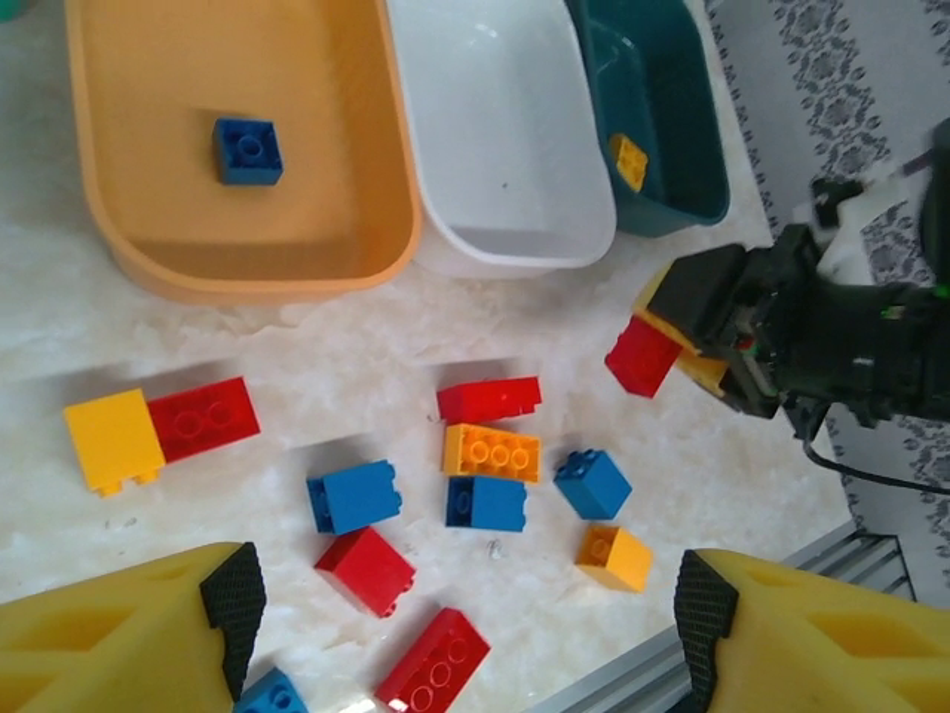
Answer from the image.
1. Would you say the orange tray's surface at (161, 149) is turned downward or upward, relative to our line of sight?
Upward
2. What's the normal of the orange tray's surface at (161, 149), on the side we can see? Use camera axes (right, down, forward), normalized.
[0.53, -0.21, -0.82]
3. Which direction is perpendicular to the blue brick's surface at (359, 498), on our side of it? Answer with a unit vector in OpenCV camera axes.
[0.53, -0.23, -0.82]
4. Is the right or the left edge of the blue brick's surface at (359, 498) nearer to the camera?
The left edge
